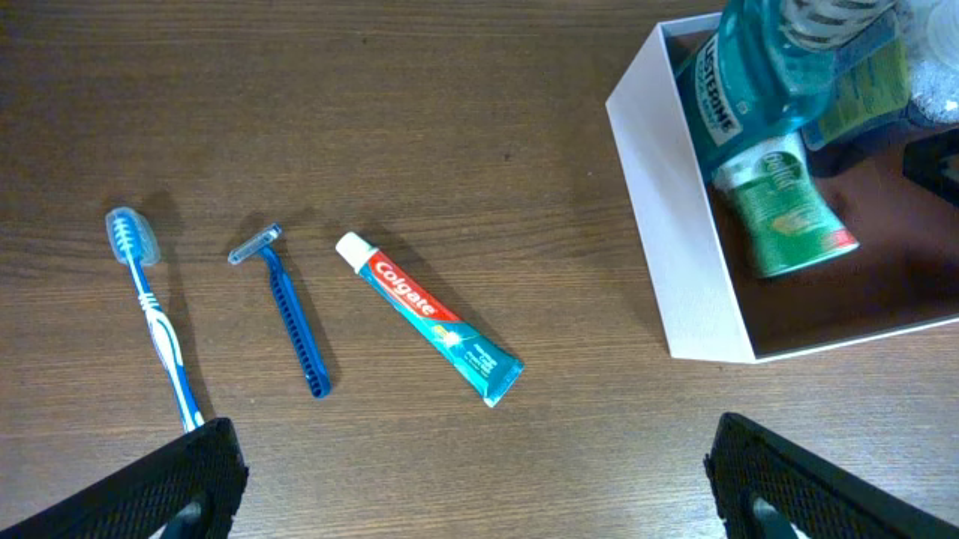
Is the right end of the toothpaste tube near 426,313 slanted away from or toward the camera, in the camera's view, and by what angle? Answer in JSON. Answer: {"direction": "away", "degrees": 1}
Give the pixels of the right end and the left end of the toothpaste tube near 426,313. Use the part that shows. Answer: 509,387 and 342,238
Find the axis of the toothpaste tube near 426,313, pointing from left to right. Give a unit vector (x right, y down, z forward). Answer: x=0.74, y=0.67, z=0.04
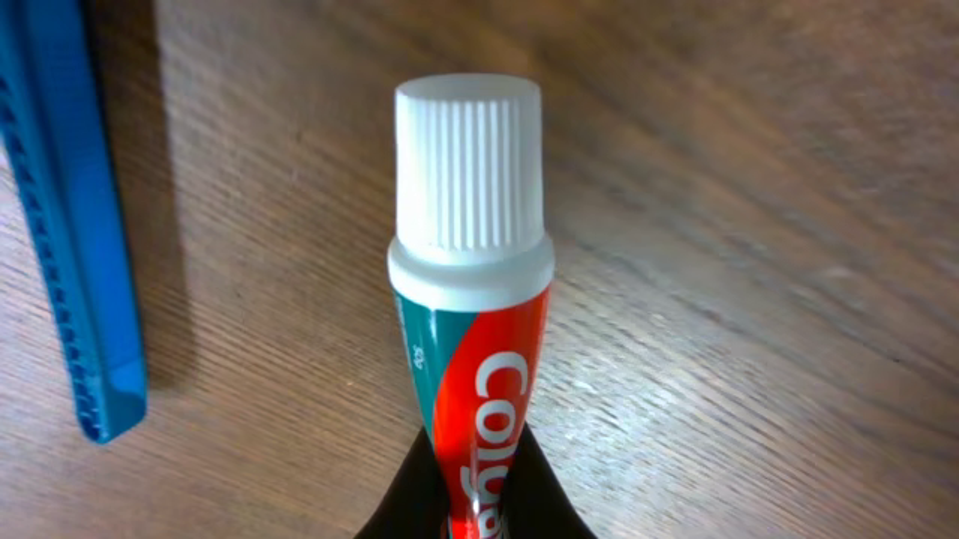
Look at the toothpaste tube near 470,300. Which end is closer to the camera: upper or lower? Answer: upper
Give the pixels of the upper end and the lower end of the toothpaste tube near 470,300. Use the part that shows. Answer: 462,75 and 479,538
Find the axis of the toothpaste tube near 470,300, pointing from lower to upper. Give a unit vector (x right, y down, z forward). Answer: x=-0.02, y=-0.88, z=-0.47
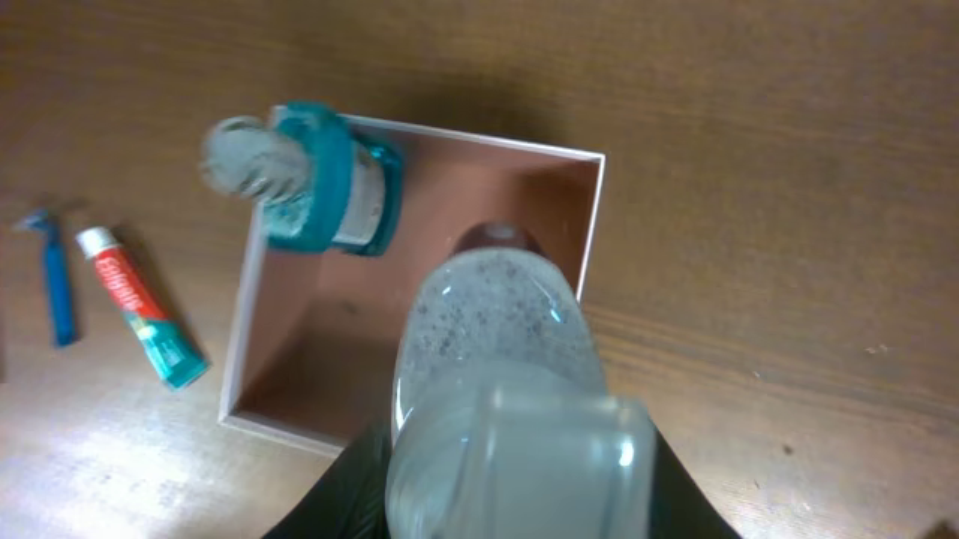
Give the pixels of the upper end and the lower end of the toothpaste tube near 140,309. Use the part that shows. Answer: 89,228 and 187,383
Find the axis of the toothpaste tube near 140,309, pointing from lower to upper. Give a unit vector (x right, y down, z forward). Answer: x=-0.54, y=-0.84, z=-0.01
